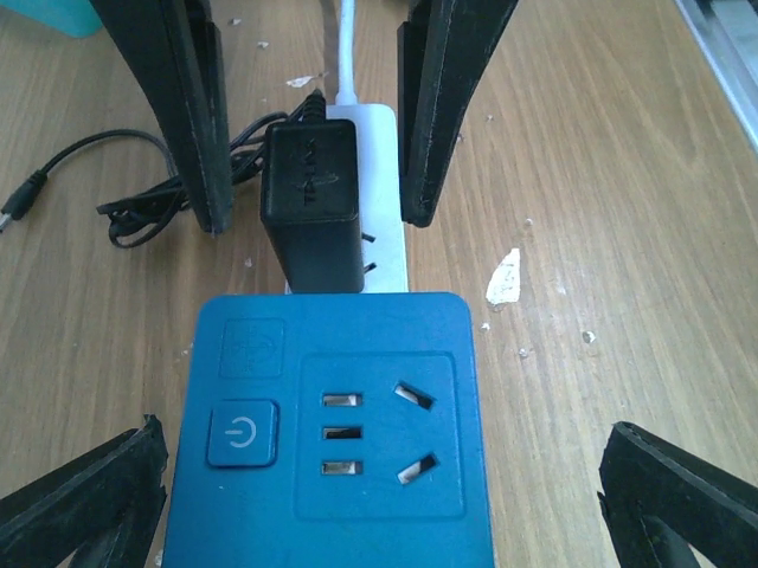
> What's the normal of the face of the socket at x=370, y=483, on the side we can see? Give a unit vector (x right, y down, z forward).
(0.00, -0.42, -0.91)
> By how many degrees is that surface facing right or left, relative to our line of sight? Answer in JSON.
{"direction": "left", "degrees": 1}
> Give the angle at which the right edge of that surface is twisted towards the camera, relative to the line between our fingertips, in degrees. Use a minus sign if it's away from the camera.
-1
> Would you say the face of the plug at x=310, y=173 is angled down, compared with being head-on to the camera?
no
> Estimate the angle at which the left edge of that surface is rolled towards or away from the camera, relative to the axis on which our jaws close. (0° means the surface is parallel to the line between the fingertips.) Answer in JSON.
{"direction": "towards", "degrees": 2}
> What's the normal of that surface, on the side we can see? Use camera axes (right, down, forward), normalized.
(0.03, -0.42, -0.91)
